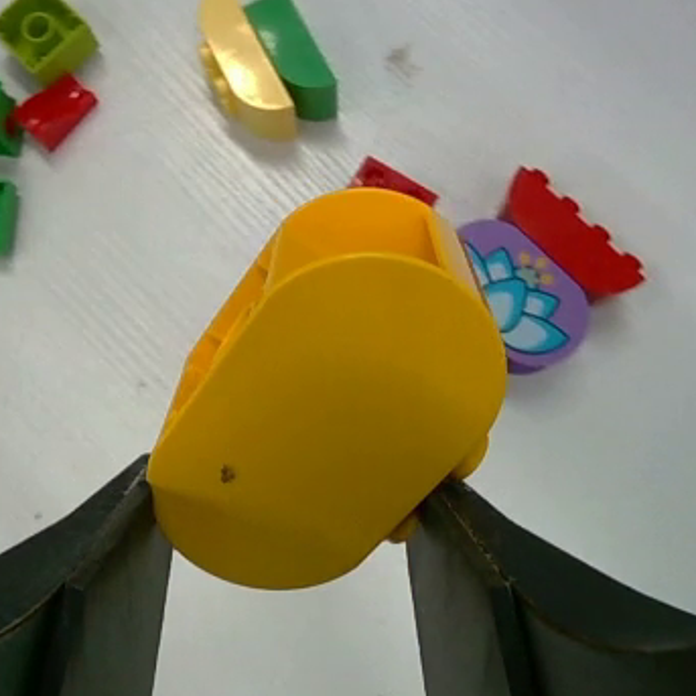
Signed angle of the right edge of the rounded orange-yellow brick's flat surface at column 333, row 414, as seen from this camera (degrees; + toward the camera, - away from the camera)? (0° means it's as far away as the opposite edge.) 1
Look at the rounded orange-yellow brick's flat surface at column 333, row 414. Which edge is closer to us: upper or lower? The upper edge.
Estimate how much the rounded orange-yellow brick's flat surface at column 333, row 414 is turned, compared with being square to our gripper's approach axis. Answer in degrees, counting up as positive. 23
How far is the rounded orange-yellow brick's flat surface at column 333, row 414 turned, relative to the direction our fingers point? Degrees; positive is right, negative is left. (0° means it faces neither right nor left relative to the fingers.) -3
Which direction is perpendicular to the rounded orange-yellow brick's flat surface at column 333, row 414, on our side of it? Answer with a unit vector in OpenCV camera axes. x=0.01, y=0.42, z=-0.91
